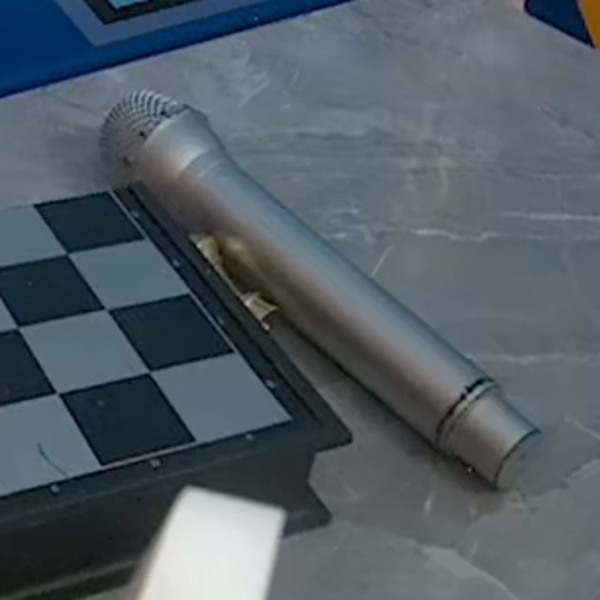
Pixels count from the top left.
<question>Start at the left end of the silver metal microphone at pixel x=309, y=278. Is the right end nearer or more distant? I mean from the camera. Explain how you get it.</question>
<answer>Ends: right x=516, y=464; left x=115, y=104
Axis, left to right (right, down, forward): (0.67, 0.59, -0.46)
Result: nearer</answer>
